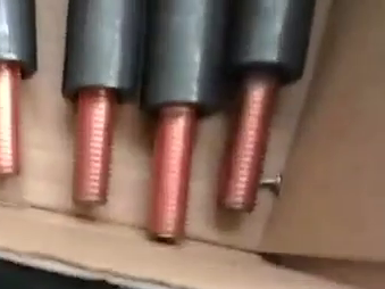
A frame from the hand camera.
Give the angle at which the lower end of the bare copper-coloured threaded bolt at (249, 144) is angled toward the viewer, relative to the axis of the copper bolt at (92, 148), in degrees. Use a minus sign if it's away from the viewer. -1
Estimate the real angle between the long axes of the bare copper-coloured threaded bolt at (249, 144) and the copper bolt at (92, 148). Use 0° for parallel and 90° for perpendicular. 8°.
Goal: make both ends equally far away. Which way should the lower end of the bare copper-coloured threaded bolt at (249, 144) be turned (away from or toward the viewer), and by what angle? Turn it 5° away from the viewer.
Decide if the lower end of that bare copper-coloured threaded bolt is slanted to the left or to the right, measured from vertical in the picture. To the left.
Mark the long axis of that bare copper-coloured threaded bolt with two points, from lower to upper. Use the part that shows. (234, 210) and (265, 74)
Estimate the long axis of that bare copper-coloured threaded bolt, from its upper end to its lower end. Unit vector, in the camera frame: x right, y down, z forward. x=-0.17, y=0.98, z=-0.07
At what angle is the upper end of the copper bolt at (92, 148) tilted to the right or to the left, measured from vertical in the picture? 3° to the right.
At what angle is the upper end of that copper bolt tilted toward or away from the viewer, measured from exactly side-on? 5° away from the viewer.
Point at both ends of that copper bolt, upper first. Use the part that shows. (95, 87) and (89, 206)
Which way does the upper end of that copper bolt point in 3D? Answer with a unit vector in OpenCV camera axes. x=0.03, y=-0.99, z=0.10
